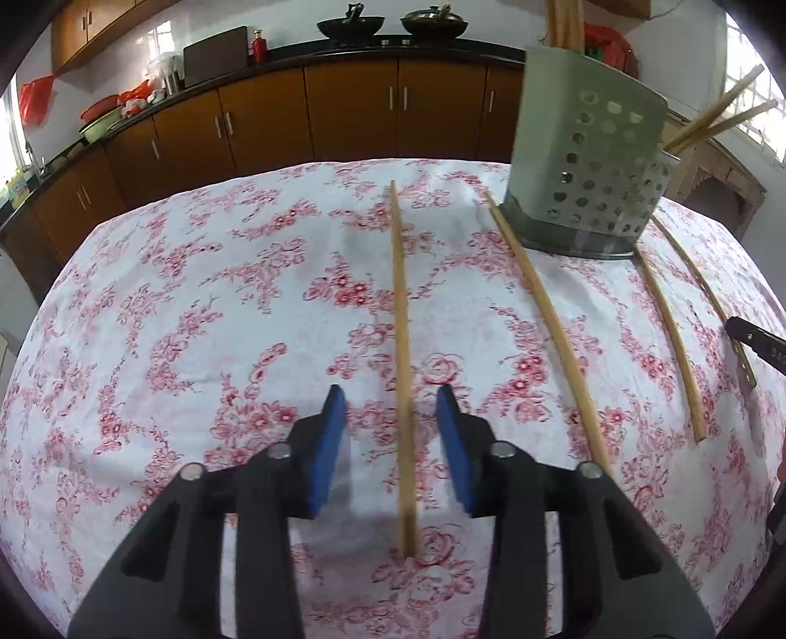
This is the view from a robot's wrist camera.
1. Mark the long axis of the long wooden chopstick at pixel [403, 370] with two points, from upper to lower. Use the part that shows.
[394, 181] and [409, 556]
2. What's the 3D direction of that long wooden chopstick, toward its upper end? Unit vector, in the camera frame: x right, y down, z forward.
[-0.02, -0.78, 0.63]
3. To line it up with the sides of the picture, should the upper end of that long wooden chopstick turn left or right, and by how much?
turn it right by 2 deg
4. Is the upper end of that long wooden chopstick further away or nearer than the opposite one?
further away
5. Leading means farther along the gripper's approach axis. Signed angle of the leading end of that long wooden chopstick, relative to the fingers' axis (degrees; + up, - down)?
36
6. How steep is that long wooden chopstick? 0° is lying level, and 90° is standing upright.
0 deg
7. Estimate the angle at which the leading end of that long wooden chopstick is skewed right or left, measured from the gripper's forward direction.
left by 1 deg
